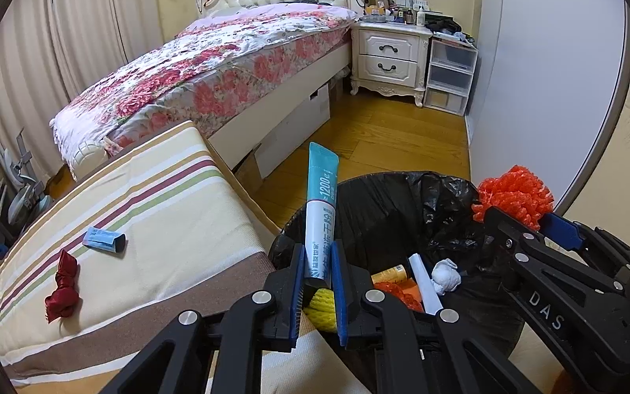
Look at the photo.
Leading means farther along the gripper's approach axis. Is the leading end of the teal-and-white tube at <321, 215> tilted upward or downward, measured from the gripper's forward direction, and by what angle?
Up by 36°
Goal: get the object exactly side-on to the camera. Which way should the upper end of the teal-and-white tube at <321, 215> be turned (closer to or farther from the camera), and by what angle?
Turn it closer to the camera by 37°
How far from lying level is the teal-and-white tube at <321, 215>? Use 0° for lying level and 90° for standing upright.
4°
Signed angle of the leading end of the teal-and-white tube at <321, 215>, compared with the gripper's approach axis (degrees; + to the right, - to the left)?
4
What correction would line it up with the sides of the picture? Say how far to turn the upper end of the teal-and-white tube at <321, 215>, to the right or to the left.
Turn it left by 3°
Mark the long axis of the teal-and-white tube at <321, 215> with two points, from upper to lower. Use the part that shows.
<325, 143> and <317, 287>
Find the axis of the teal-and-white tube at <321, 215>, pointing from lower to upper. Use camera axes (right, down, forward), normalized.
(0.06, -0.79, 0.61)
